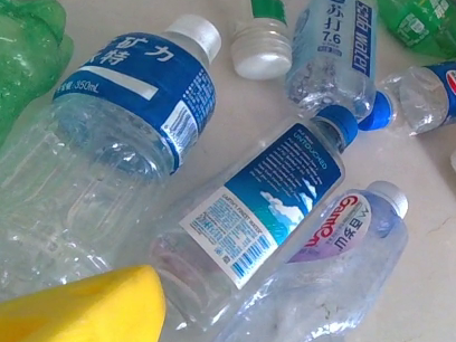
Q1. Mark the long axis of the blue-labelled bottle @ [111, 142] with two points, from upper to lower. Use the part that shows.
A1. [199, 15] and [3, 297]

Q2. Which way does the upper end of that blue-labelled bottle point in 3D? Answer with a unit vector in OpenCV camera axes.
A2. (0.39, -0.84, 0.38)

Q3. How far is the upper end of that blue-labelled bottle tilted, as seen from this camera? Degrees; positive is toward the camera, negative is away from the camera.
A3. -22

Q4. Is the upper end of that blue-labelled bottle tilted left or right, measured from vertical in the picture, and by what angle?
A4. right by 35 deg

